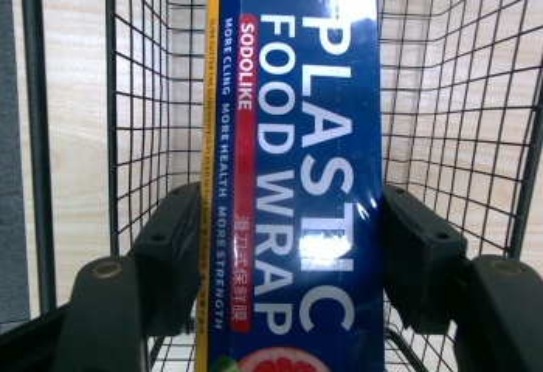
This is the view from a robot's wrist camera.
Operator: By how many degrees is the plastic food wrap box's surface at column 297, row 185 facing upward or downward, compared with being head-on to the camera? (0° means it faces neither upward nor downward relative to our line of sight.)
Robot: Up by 4 deg
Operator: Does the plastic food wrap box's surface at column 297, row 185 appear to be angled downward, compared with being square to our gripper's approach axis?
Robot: No
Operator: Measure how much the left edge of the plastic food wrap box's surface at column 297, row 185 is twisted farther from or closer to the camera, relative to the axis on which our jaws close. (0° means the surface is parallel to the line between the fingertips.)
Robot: Closer by 2 deg
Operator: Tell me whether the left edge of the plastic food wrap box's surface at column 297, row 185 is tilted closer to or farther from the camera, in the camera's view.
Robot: Closer
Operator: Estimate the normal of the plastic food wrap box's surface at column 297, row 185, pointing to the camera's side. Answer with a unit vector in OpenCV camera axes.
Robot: [0.10, -0.07, -0.99]
